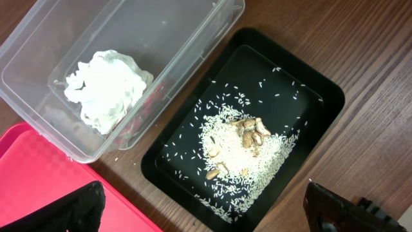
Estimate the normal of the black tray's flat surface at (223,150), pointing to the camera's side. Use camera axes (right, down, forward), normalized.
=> x=-0.06, y=-0.06, z=-1.00
